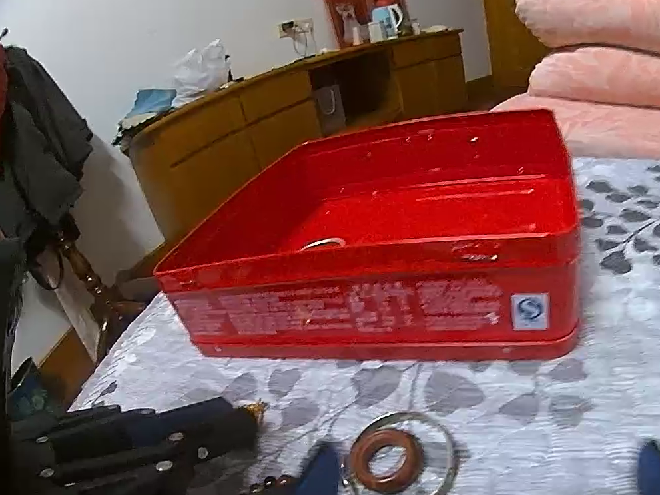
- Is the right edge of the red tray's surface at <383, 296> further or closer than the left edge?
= closer
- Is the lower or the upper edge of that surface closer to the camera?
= the upper edge
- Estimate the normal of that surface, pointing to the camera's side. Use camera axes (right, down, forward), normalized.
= (-0.38, 0.52, -0.76)
